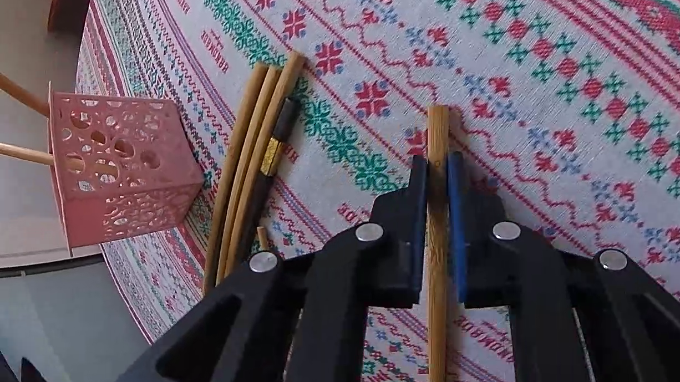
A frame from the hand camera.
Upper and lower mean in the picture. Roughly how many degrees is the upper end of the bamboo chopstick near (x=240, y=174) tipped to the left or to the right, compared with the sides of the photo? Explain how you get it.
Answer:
Ends: upper (x=275, y=67); lower (x=218, y=284)
Result: right by 15°
